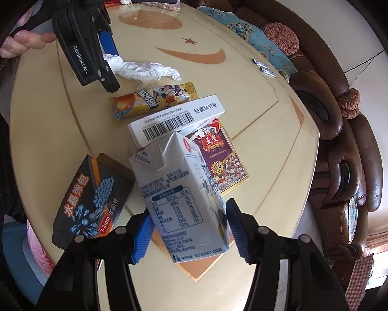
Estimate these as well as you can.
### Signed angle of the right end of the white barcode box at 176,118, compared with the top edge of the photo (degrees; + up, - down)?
20

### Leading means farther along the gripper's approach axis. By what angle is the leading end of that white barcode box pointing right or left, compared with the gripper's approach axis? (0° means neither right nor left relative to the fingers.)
right by 56°

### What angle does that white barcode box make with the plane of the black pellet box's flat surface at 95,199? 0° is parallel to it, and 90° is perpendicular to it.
3°

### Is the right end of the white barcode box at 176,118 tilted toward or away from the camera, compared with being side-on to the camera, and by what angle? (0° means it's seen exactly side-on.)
away by 31°

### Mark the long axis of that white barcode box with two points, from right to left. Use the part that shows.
222,103 and 132,136

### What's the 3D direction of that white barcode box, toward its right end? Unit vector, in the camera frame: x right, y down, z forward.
x=0.78, y=-0.41, z=0.48

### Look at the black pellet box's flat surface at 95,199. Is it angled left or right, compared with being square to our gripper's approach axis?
right

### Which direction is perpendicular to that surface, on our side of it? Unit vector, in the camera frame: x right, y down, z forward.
x=0.39, y=-0.38, z=-0.84

